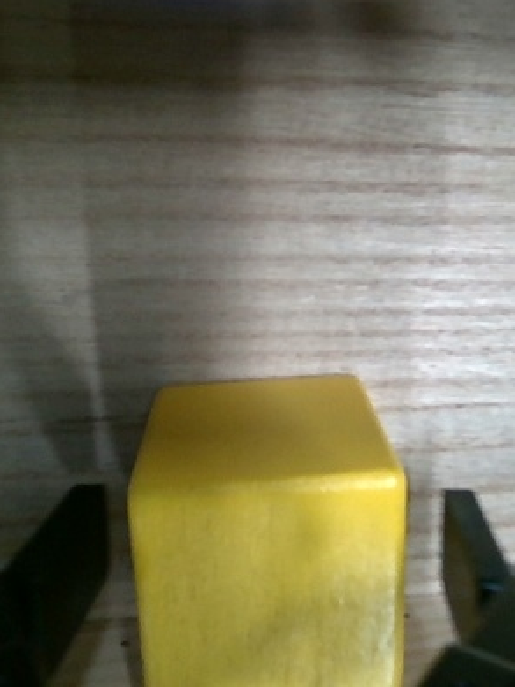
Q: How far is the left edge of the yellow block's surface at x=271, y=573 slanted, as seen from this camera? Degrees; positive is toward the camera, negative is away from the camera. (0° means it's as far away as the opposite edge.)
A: 5
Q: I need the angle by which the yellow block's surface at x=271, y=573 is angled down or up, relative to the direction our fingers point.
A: 3° down
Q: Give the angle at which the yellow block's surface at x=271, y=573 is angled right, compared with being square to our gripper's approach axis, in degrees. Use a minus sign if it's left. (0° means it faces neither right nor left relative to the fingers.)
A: 7
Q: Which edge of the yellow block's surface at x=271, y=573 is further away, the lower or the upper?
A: lower
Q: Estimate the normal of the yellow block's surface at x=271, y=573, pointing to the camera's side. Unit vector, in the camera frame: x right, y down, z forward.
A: x=0.04, y=0.27, z=-0.96
